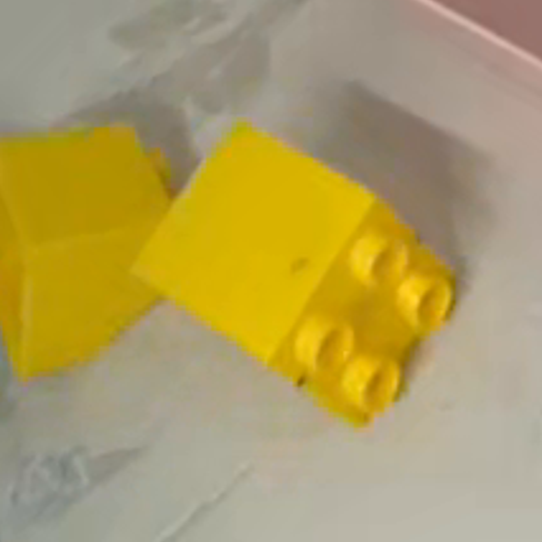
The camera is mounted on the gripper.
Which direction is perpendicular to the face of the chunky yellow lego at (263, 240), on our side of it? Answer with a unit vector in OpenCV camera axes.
(-0.52, -0.43, -0.74)
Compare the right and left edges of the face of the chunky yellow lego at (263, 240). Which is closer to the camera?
right
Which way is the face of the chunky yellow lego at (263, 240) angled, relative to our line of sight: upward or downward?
up
